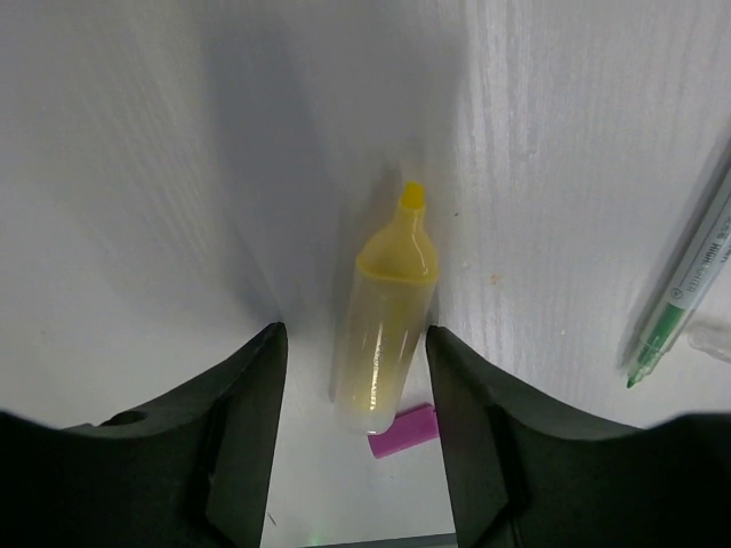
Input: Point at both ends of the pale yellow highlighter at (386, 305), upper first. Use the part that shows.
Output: (415, 183) and (357, 431)
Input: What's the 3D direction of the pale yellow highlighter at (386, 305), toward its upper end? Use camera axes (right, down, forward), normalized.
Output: (0.16, -0.82, -0.55)
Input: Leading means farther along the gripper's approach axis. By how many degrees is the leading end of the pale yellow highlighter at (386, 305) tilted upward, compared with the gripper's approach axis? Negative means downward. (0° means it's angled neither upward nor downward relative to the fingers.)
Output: 75
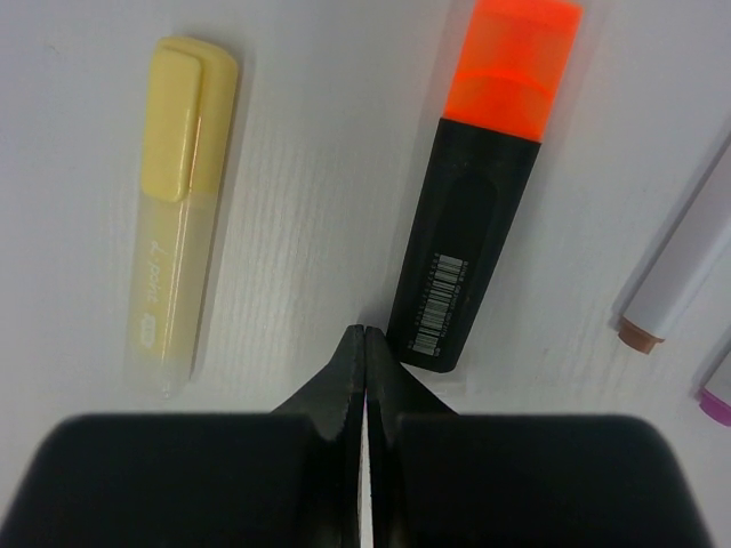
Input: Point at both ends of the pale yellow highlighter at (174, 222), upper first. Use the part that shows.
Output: (195, 39) and (156, 396)
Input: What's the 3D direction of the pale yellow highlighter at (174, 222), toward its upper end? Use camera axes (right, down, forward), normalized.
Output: (0.25, -0.91, -0.33)
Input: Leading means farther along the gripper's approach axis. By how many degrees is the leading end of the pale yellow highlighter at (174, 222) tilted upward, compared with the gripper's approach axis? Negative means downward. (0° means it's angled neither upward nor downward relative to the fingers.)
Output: 61
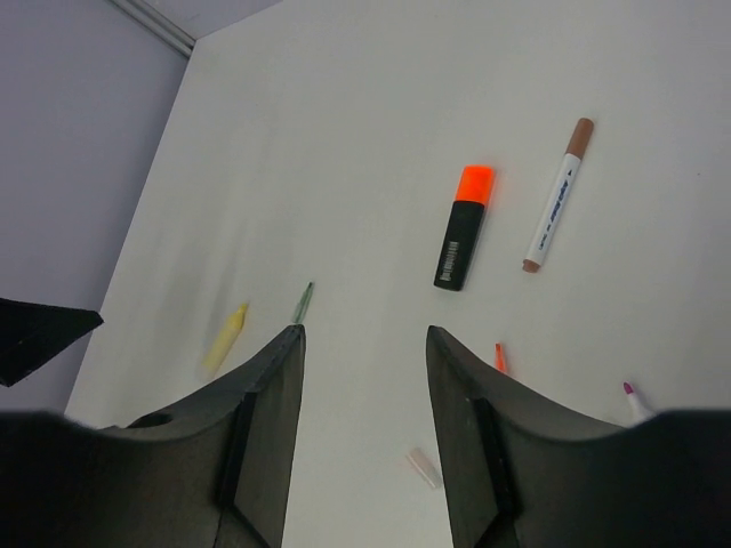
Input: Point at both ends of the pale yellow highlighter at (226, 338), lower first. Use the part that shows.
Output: (206, 374) and (246, 303)
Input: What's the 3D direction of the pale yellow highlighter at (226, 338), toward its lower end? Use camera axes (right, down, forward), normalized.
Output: (-0.51, 0.85, 0.12)
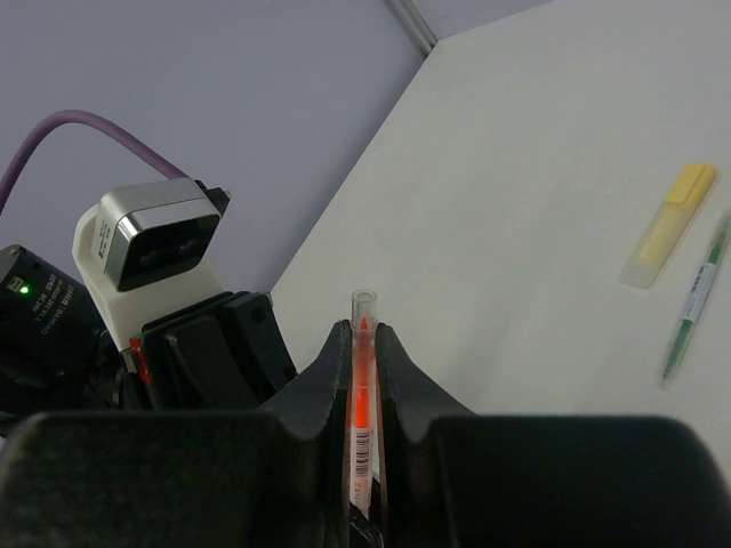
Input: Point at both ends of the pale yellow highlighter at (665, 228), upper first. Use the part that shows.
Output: (704, 164) and (630, 286)
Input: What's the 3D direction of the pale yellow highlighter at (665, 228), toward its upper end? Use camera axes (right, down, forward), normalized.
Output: (0.53, -0.85, 0.01)
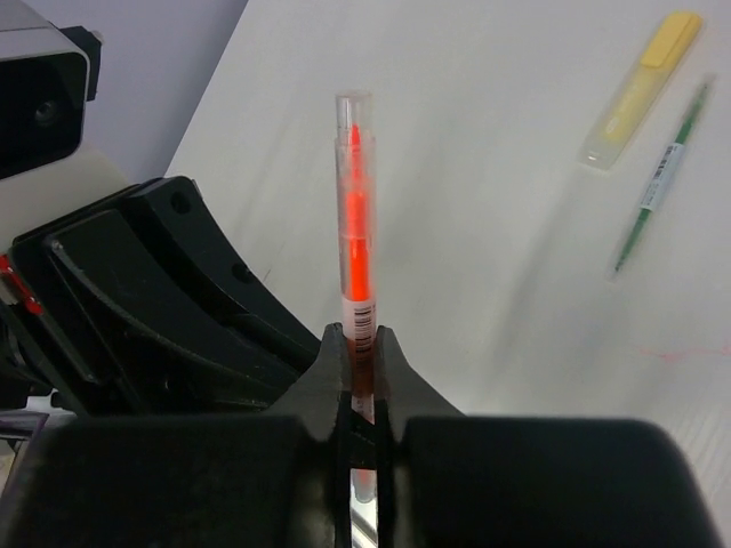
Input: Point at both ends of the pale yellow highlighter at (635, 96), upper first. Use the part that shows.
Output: (691, 13) and (589, 164)
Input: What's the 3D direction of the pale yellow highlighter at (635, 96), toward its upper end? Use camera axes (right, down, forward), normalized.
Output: (0.48, -0.84, -0.24)
